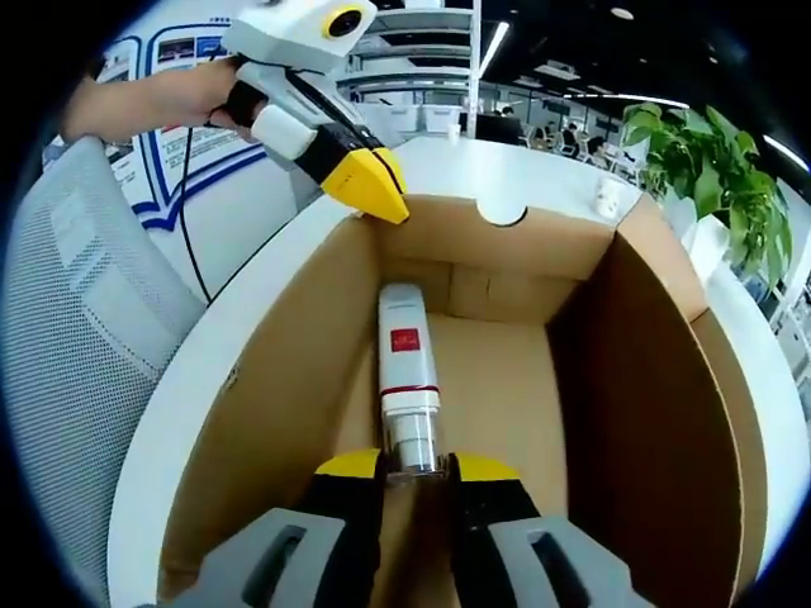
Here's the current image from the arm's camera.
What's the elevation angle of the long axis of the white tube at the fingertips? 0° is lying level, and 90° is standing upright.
3°
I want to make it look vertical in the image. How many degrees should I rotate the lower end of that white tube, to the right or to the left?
Turn it left by 6°
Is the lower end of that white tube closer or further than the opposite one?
Closer
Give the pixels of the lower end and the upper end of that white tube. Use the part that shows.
416,475 and 398,283
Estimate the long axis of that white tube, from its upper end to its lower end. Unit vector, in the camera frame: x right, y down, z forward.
x=0.07, y=0.69, z=-0.72
